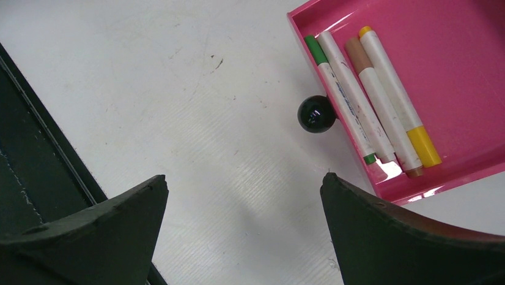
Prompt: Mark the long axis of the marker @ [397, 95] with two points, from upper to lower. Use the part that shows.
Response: [363, 27] and [433, 165]

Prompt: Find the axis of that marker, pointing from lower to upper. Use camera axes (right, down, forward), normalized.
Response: x=-0.32, y=-0.92, z=0.24

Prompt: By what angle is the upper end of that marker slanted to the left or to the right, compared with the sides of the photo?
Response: left by 27°

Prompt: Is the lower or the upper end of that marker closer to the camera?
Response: lower

